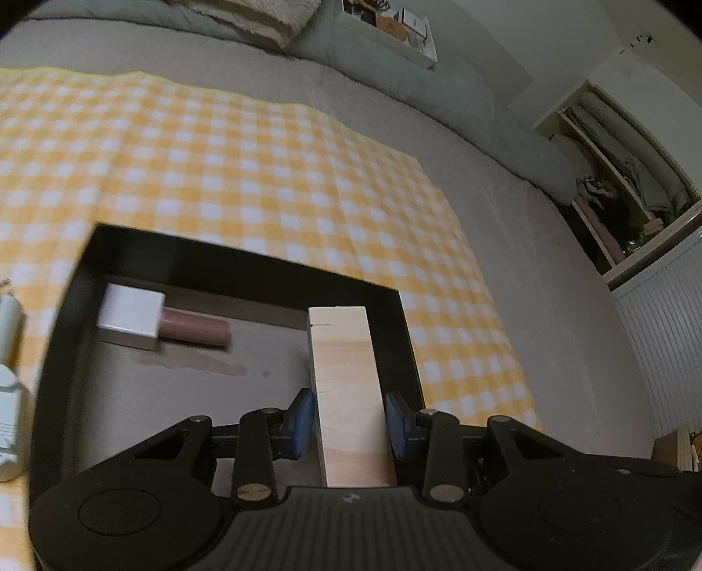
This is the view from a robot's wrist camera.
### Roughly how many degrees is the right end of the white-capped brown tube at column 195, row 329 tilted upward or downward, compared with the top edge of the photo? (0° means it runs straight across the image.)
down by 10°

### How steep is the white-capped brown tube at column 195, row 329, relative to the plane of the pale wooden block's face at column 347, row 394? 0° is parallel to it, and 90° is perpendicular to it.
26°

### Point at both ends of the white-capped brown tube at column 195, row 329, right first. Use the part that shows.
column 230, row 335 and column 160, row 323

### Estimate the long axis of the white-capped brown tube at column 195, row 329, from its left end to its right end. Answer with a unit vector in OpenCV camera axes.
x=0.84, y=0.23, z=0.49

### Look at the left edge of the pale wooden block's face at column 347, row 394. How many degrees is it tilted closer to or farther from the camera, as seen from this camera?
closer by 6°

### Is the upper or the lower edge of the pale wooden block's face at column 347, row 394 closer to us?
lower

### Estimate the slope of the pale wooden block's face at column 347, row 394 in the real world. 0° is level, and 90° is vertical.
24°

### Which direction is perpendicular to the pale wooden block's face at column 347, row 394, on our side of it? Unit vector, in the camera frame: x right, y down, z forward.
x=0.11, y=-0.62, z=-0.78

